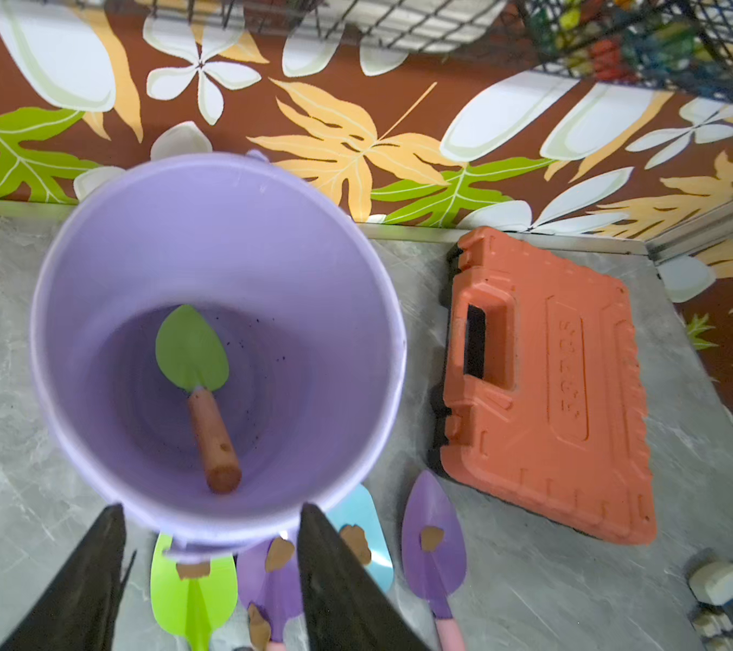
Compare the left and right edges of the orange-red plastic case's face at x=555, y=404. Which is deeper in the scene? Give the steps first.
Normal (right, down, forward): (0.50, -0.34, -0.80)
Result: right
